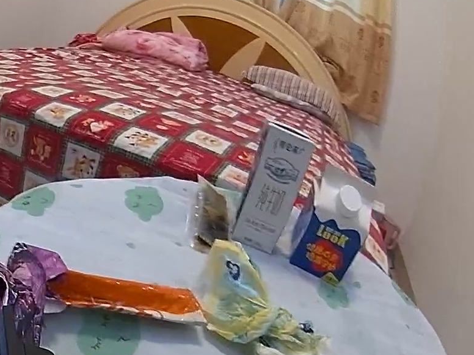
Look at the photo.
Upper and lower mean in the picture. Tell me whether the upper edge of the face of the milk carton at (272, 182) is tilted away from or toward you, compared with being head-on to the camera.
toward me

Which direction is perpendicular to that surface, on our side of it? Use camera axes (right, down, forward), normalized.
(0.02, 0.32, -0.95)

